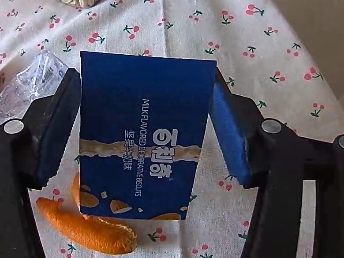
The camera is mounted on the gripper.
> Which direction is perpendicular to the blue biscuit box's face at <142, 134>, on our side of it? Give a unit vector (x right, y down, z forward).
(0.10, 0.46, -0.89)
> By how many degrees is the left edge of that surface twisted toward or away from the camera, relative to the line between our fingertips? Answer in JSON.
{"direction": "none", "degrees": 0}
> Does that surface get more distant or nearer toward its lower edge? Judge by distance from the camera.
More distant
